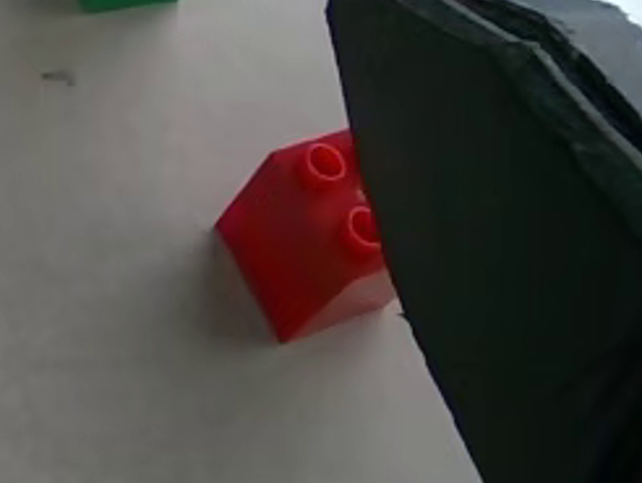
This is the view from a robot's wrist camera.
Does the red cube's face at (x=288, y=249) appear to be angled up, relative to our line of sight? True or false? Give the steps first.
Normal (right, down, forward): x=-0.71, y=0.25, z=-0.66
Result: False.
